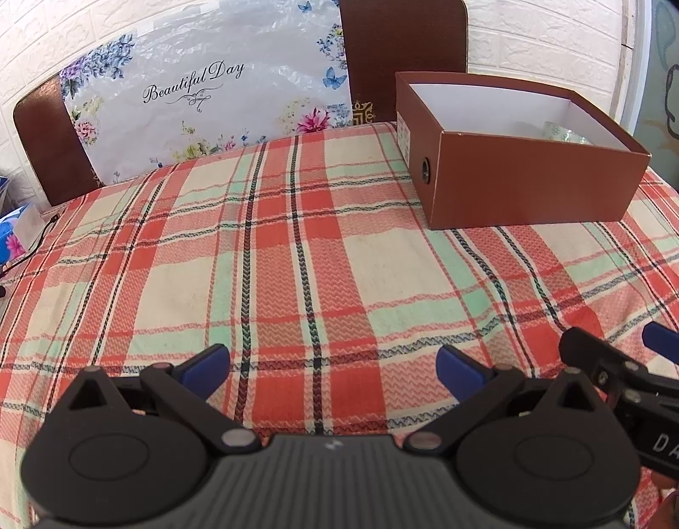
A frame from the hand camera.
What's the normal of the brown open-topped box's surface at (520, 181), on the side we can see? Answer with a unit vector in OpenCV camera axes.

x=0.04, y=0.78, z=-0.63

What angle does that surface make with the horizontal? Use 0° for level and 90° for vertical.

86°

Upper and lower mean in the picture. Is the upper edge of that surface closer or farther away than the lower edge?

closer

